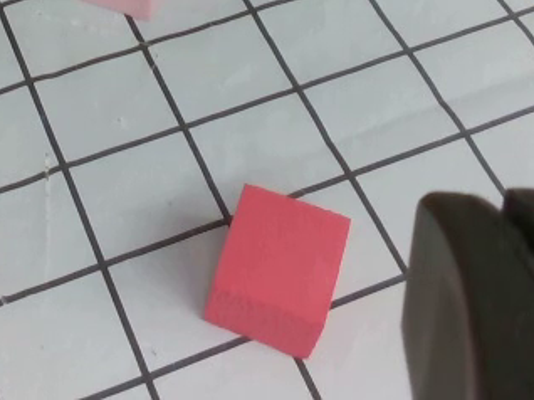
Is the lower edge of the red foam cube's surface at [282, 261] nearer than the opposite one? Yes.
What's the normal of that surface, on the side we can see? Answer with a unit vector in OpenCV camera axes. x=0.08, y=-0.36, z=-0.93
